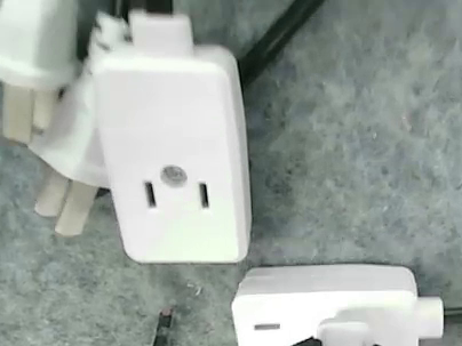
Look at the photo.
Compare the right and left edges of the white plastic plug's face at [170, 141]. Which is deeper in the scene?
the left edge
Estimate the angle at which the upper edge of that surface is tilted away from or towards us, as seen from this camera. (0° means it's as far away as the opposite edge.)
17 deg towards us
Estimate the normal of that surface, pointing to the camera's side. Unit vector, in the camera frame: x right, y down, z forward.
x=-0.18, y=0.33, z=-0.93
